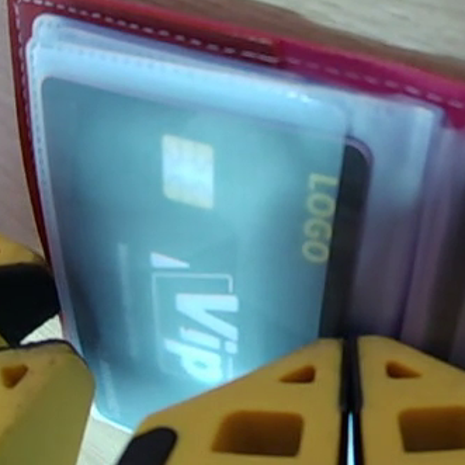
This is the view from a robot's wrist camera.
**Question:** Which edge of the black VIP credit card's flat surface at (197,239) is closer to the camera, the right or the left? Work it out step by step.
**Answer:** Normal (right, down, forward): (-0.44, 0.49, -0.76)
Result: the right edge

